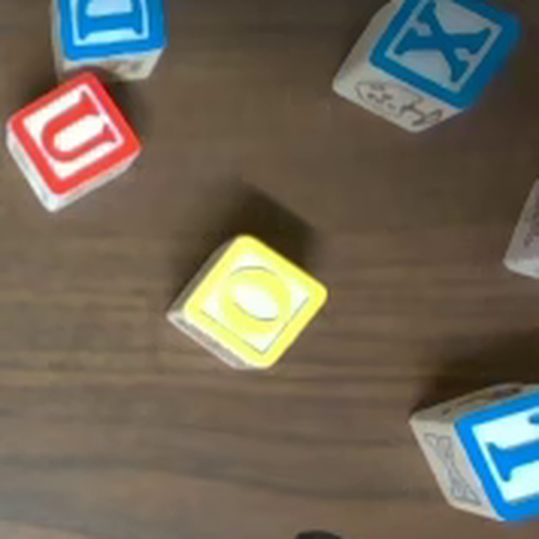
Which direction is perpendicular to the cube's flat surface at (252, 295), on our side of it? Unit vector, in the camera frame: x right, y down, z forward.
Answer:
x=0.24, y=-0.10, z=-0.97
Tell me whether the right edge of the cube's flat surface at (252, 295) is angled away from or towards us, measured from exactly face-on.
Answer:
Away from us
